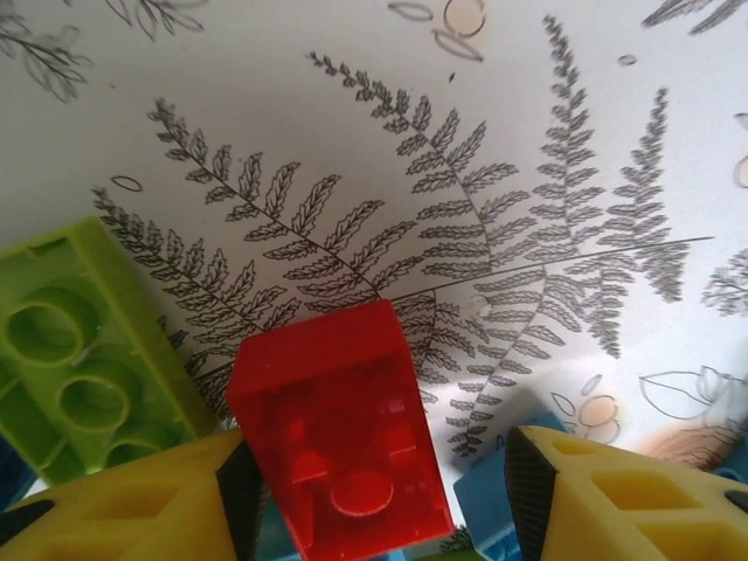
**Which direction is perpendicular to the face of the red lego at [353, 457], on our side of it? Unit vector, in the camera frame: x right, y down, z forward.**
(0.17, 0.32, -0.93)

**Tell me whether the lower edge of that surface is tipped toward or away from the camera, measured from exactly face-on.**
Away

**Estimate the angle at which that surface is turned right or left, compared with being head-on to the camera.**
Right by 10°

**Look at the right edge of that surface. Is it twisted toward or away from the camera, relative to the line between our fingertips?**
Away

